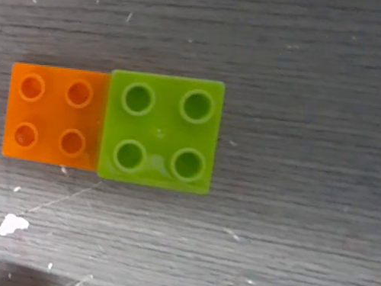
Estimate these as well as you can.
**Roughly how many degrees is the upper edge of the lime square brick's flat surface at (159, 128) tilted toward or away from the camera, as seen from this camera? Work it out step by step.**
Normal (right, down, forward): x=0.16, y=0.06, z=-0.99
Result: Toward by 2°

